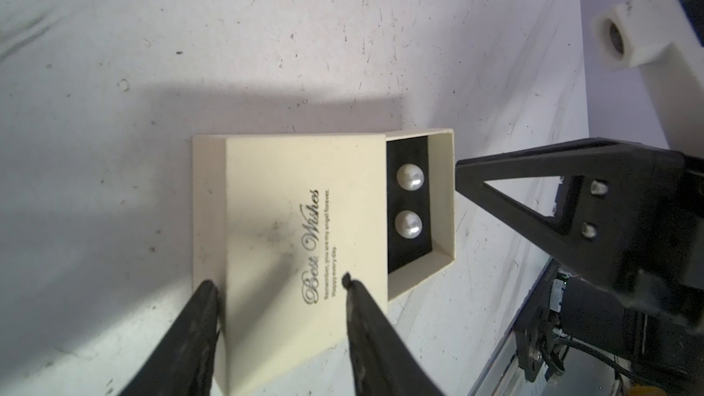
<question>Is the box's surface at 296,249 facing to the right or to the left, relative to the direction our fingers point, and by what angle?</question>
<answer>36° right.</answer>
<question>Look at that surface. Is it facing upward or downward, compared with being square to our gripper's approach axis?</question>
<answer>Up.</answer>
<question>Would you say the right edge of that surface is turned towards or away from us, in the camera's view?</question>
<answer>Away.</answer>
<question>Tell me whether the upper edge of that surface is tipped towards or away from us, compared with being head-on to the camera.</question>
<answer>Towards.</answer>
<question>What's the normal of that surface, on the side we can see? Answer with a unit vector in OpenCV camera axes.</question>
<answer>(0.71, 0.14, -0.69)</answer>
